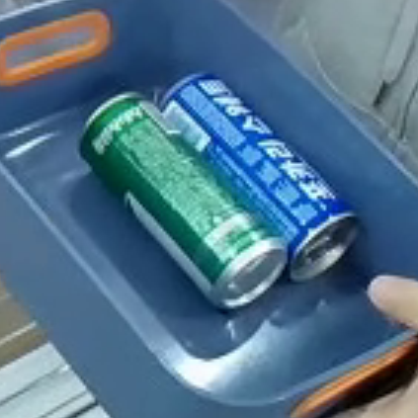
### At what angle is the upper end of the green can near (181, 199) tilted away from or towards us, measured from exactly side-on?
away by 29°

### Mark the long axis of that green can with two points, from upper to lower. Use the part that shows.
(96, 110) and (264, 290)

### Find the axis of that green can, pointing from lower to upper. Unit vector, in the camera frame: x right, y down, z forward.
x=-0.60, y=-0.65, z=0.46

